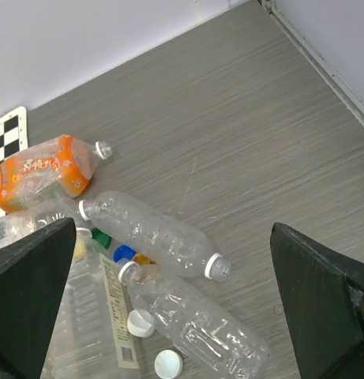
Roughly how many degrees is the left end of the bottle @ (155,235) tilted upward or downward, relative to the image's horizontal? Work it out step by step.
Ends: left (82,197); right (228,274)
Result: 28° up.
